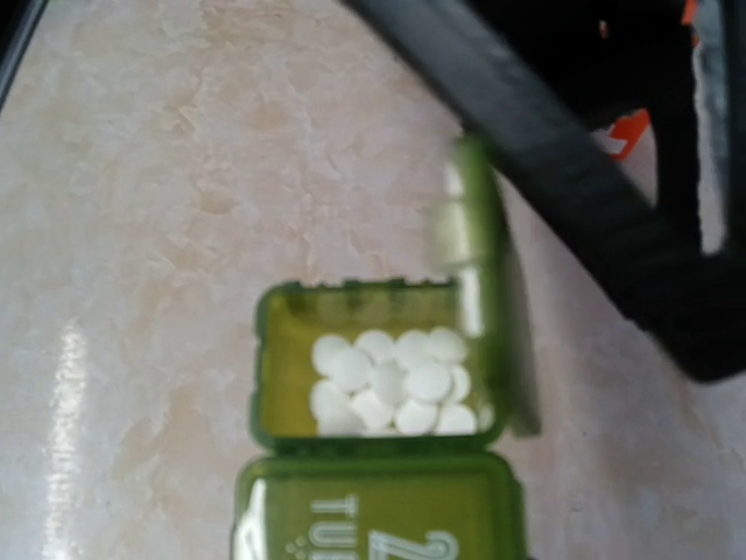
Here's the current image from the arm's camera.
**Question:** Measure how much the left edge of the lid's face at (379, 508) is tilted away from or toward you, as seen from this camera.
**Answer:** away from me by 7°

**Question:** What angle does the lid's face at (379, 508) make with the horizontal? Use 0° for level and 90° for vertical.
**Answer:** 16°

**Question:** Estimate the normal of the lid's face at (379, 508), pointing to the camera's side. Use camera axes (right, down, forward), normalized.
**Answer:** [-0.14, -0.47, -0.87]

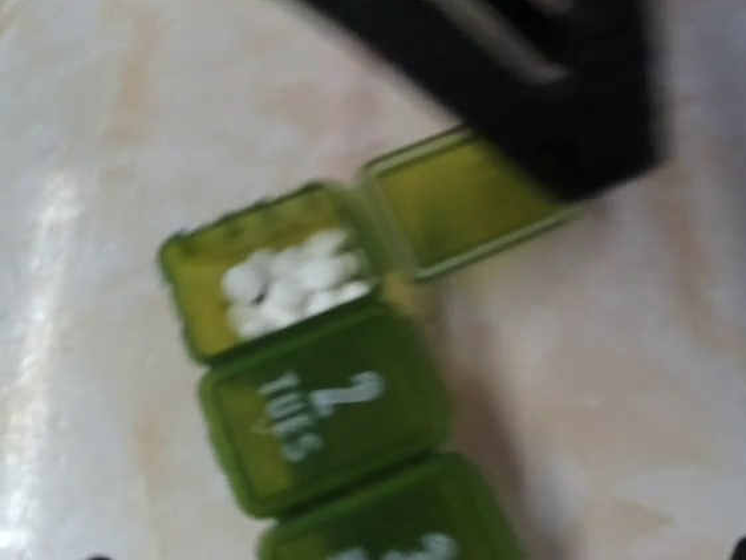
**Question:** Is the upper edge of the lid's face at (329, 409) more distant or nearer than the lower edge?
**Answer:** more distant

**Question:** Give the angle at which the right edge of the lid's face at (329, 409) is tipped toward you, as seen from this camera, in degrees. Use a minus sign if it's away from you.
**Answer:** 5

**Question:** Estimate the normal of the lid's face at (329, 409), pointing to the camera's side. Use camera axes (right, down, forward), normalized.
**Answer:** [-0.02, -0.36, -0.93]

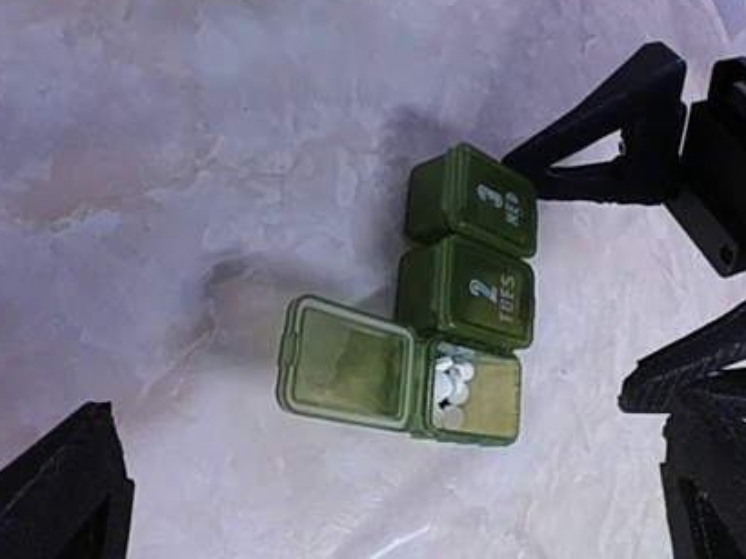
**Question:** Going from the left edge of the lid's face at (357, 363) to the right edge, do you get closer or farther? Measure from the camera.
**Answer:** farther

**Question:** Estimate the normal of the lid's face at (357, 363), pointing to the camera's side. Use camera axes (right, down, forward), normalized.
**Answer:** [0.66, -0.13, -0.74]

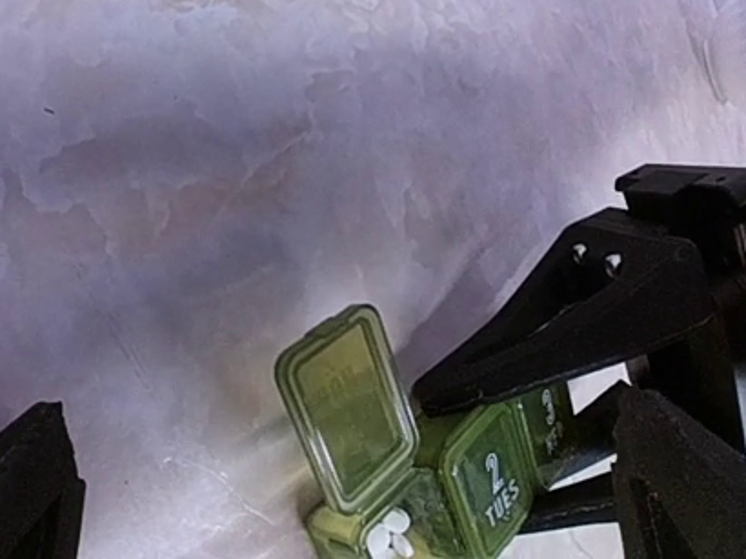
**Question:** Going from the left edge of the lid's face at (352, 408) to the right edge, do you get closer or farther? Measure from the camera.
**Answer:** farther

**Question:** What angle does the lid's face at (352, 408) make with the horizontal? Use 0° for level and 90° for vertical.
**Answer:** 6°

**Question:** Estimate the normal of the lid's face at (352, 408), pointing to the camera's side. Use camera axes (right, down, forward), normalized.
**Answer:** [0.71, 0.03, -0.70]

